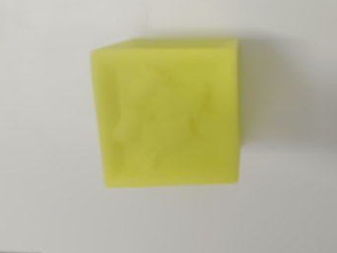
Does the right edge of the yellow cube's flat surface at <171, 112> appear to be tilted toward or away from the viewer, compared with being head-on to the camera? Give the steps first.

Normal (right, down, forward): (-0.16, 0.22, -0.96)
Result: Toward.

